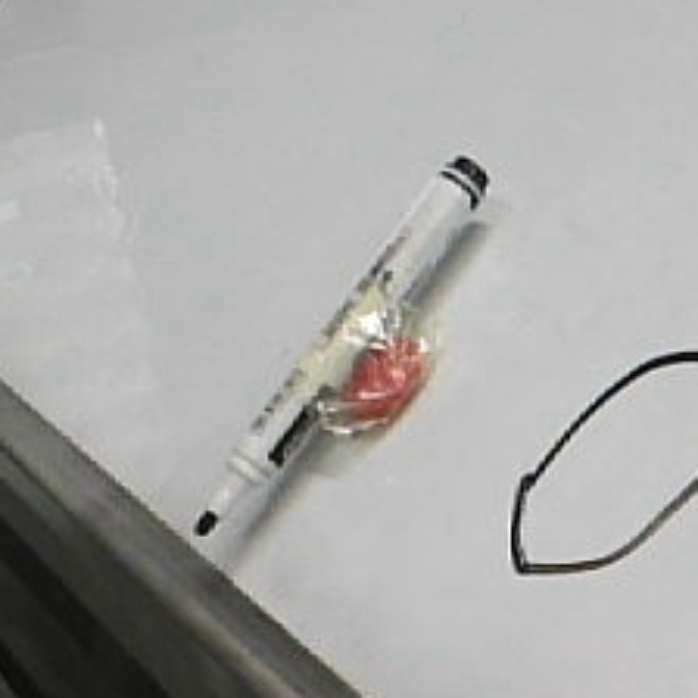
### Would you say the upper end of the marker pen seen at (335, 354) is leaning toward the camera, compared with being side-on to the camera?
No

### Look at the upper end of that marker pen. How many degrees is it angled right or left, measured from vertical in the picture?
37° right

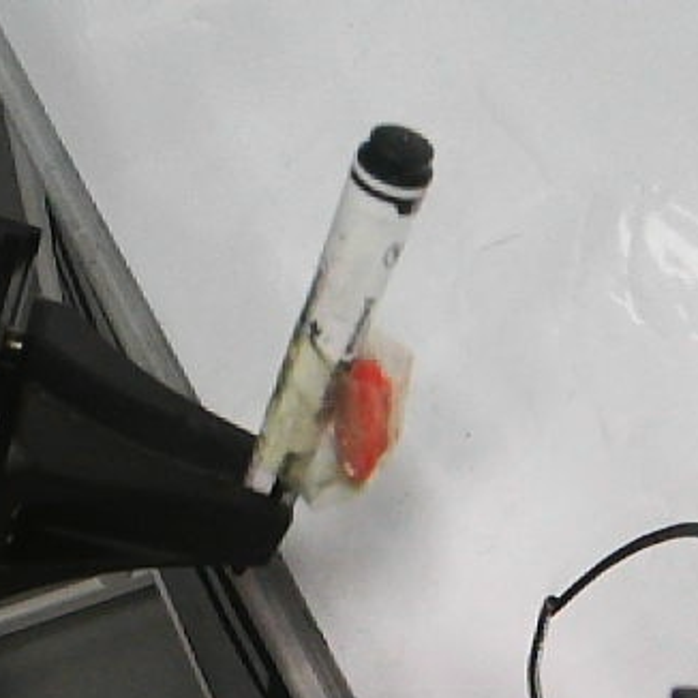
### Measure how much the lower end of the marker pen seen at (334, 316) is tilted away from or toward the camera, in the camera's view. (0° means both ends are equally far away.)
32° away

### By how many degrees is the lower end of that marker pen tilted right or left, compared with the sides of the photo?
22° left

